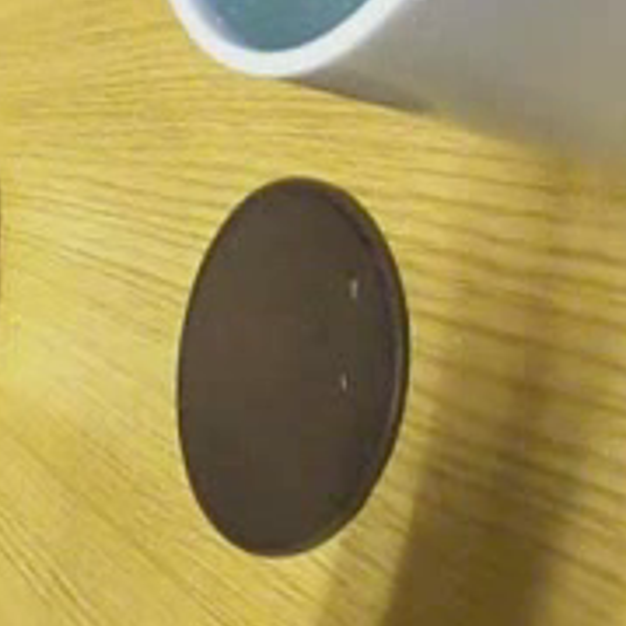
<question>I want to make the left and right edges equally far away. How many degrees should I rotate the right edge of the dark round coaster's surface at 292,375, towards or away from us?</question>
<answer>turn it 56 degrees away from us</answer>
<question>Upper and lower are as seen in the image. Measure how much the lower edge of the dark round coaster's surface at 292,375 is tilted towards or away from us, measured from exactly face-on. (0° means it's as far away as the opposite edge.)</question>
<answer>6 degrees towards</answer>
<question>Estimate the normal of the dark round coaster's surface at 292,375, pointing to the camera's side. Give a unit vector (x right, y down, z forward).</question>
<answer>x=-0.82, y=-0.08, z=-0.57</answer>
